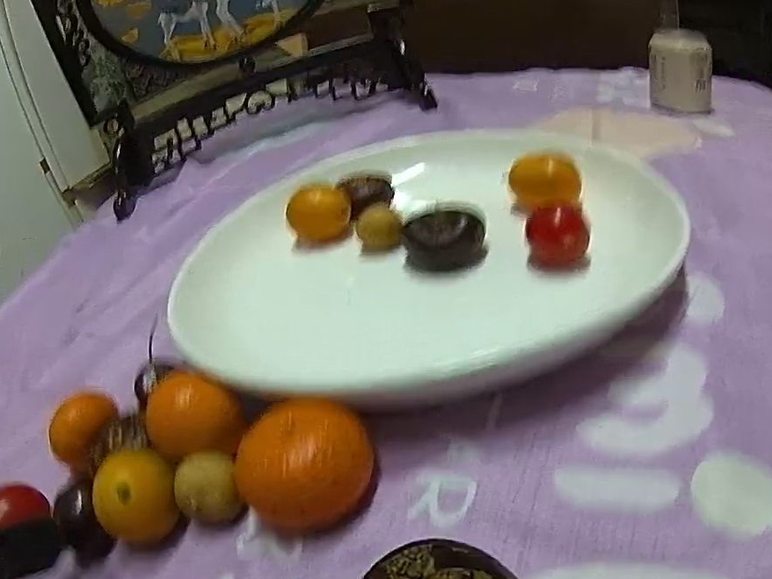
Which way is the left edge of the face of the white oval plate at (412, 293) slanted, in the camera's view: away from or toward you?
Away
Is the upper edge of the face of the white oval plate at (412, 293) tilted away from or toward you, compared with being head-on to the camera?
Away
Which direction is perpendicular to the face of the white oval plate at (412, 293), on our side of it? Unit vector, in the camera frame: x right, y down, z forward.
[-0.23, -0.82, -0.53]
